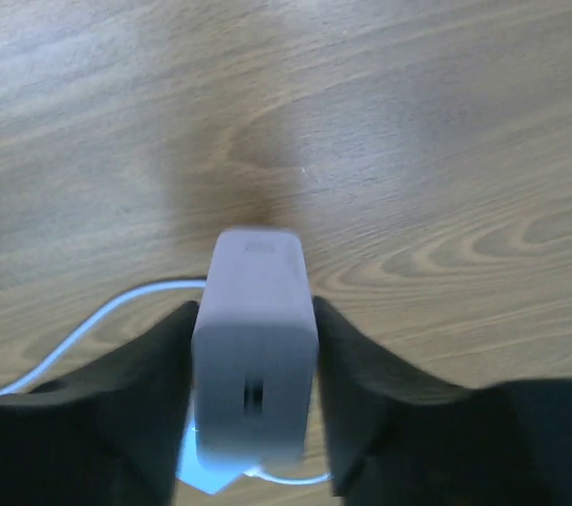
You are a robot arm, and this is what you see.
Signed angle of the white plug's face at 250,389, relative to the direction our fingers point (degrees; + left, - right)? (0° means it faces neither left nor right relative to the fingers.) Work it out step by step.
Normal (right, down, forward): x=0.07, y=0.30, z=-0.95
Fingers: x=-0.03, y=-0.76, z=0.65
Result: -2
